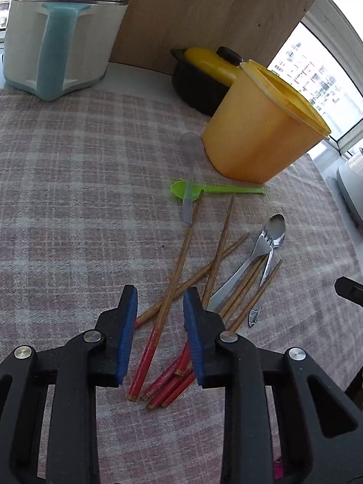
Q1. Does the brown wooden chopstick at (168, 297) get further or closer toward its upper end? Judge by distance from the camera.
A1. Further.

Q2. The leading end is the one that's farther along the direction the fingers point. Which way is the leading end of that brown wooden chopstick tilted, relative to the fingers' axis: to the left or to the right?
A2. Right.

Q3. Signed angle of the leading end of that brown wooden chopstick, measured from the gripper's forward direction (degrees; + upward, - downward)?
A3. 37

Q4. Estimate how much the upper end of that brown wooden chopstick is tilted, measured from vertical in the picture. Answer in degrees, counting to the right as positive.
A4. 19

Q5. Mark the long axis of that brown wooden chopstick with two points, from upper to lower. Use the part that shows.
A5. (202, 191) and (130, 400)

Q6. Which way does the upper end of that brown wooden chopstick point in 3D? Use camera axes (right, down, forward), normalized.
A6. [0.26, -0.77, 0.59]

